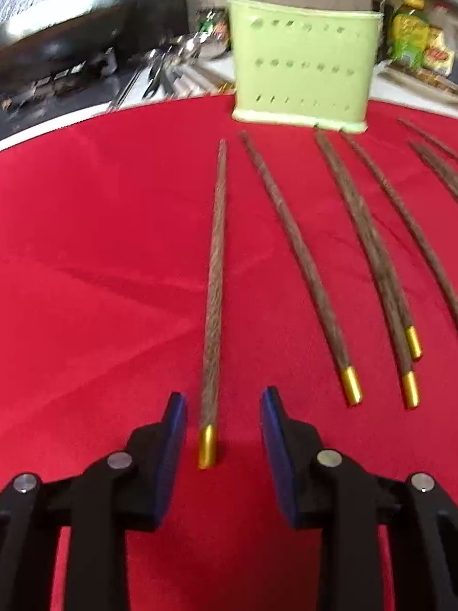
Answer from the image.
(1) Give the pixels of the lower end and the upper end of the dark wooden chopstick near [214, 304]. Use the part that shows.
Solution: [206, 469] and [224, 140]
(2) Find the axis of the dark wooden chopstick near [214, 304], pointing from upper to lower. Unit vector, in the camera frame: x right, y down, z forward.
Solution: x=-0.02, y=0.83, z=-0.56
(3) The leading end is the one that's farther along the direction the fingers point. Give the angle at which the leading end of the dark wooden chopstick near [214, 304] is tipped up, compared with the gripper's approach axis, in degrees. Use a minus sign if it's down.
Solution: 45
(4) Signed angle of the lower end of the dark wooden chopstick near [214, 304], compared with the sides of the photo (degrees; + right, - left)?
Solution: -3
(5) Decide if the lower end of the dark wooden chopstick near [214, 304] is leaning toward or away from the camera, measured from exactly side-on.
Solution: Toward.
